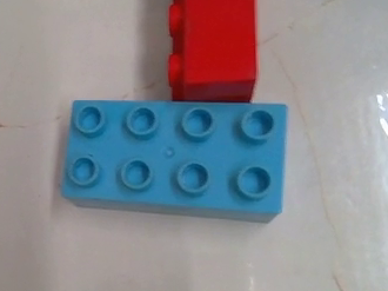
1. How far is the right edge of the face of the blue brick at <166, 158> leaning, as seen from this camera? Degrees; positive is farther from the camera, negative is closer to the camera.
-5
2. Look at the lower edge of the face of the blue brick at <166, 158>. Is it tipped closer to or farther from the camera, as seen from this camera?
closer to the camera
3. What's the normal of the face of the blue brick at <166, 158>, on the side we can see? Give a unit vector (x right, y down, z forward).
x=-0.04, y=-0.26, z=-0.96
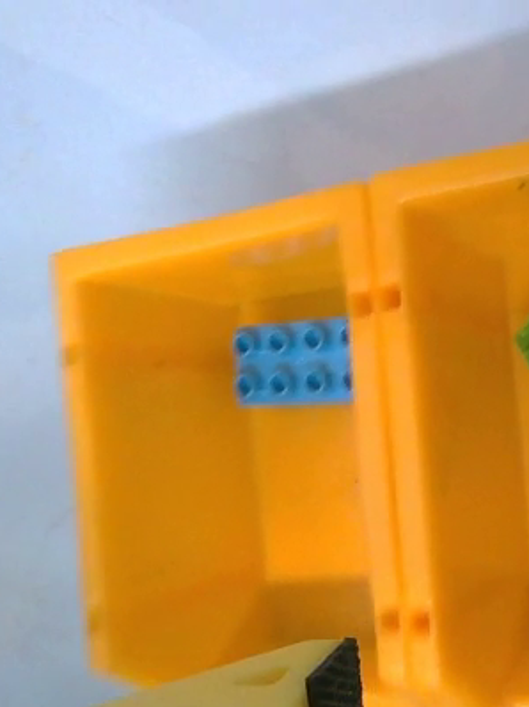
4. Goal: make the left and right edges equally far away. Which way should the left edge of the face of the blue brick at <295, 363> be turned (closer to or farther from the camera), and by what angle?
turn it closer to the camera by 37°
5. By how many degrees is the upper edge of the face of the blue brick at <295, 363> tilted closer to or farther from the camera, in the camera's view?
0°
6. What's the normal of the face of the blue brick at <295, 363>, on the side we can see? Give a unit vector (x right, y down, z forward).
x=-0.63, y=-0.01, z=-0.77
